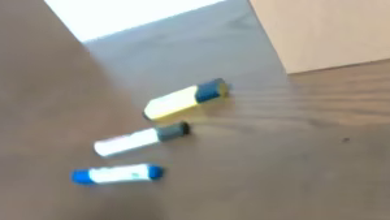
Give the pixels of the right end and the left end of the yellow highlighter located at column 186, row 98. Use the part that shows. column 227, row 84 and column 143, row 113
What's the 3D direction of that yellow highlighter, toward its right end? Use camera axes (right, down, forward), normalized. (0.75, -0.27, -0.61)
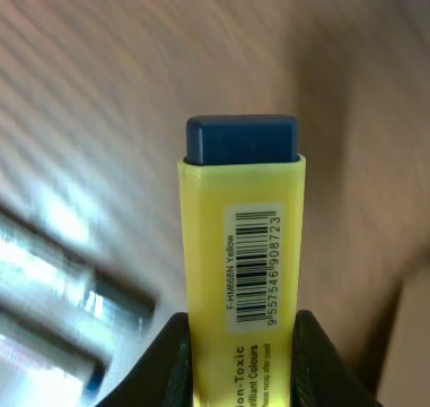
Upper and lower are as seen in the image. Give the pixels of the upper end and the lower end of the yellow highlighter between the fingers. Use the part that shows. column 240, row 115 and column 244, row 406
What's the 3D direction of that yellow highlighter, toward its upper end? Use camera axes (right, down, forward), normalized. (-0.03, -0.96, -0.27)
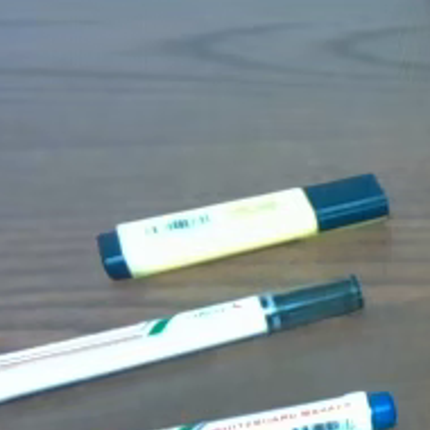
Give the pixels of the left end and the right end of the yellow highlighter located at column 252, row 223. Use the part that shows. column 100, row 257 and column 386, row 193
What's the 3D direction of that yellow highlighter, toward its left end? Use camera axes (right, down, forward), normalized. (-0.96, 0.27, -0.03)
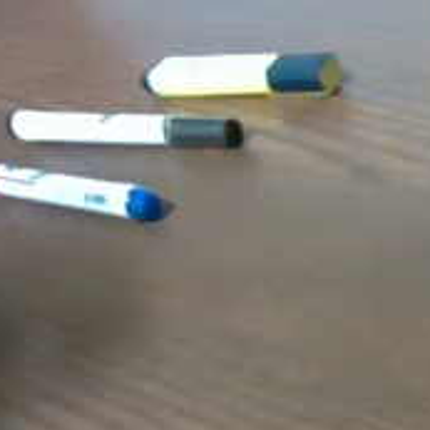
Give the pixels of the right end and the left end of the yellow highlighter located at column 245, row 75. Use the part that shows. column 341, row 72 and column 141, row 78
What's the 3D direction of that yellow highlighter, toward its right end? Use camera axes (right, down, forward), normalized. (0.77, -0.04, -0.64)
